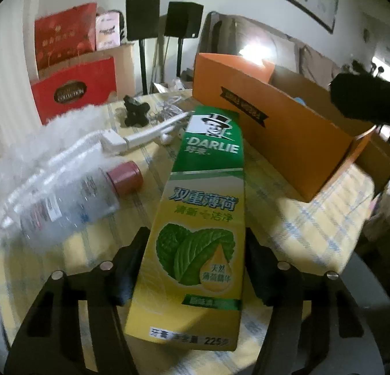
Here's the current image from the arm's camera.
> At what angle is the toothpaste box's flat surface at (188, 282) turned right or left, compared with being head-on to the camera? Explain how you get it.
Normal (right, down, forward): [0.02, -0.71, -0.70]
Result: 0 deg
